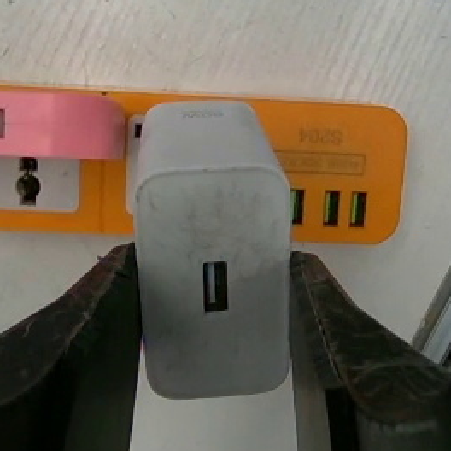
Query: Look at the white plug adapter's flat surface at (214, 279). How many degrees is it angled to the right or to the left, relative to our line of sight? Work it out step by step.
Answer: Normal (right, down, forward): (0.07, 0.34, -0.94)
Result: 3° right
